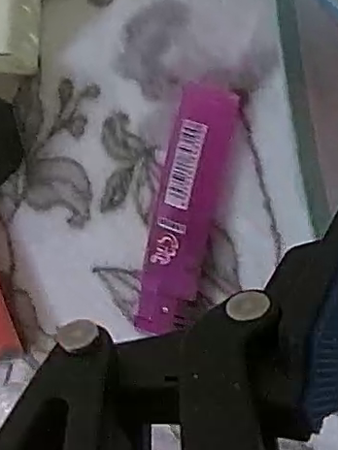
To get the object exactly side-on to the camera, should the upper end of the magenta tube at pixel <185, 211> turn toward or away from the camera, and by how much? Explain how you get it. Ends: upper <218, 84>; lower <162, 338>
Axis, lower to upper (right, down, forward): [0.25, -0.96, -0.14]
Result: turn it 6 deg away from the camera
